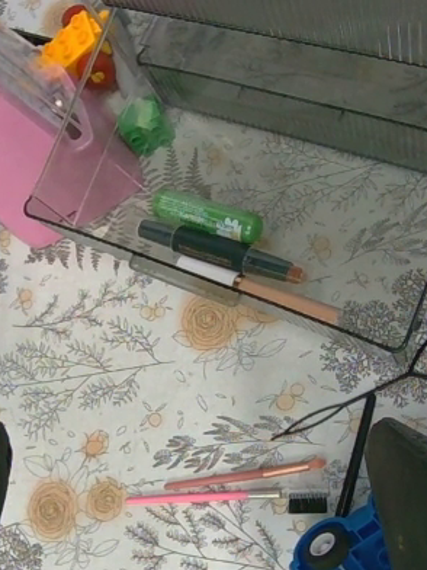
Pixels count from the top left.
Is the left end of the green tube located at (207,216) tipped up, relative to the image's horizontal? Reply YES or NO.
YES
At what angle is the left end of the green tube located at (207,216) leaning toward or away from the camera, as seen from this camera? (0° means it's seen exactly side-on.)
26 degrees away
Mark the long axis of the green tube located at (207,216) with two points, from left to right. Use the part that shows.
(152,199) and (261,232)
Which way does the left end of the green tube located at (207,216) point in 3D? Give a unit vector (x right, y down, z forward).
[-0.87, -0.31, 0.40]
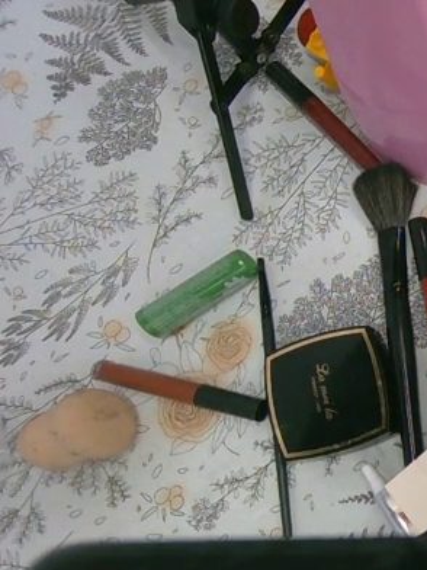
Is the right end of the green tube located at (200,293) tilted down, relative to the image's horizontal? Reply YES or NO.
NO
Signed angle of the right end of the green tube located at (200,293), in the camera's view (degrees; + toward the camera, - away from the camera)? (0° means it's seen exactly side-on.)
17
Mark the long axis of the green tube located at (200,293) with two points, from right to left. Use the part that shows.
(253,258) and (144,330)
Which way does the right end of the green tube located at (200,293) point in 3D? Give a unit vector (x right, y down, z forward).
[0.76, -0.60, -0.27]
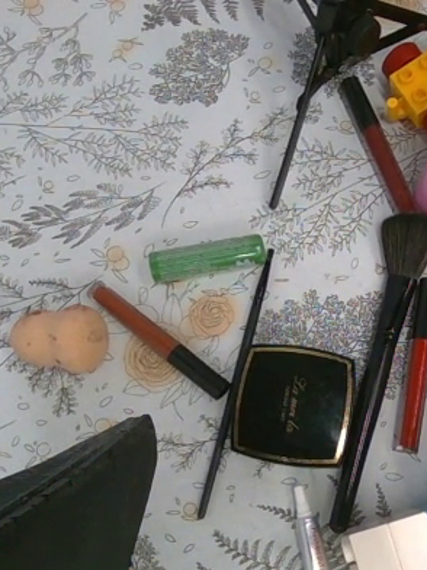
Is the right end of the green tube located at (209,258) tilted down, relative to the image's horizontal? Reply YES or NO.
NO
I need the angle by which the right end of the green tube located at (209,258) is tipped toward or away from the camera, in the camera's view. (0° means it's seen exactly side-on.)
6 degrees toward
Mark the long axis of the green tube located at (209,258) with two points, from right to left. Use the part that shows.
(266,247) and (150,270)
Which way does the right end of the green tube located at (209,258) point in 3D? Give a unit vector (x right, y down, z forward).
[0.97, -0.21, -0.10]
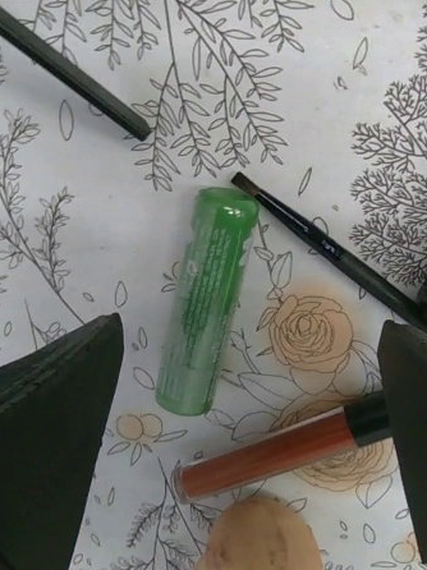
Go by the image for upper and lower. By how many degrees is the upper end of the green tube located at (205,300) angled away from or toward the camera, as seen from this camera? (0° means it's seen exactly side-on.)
24 degrees toward
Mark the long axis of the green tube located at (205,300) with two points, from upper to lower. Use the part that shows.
(231,188) and (178,414)
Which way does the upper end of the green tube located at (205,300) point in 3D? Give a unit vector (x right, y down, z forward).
[0.21, -0.91, -0.36]
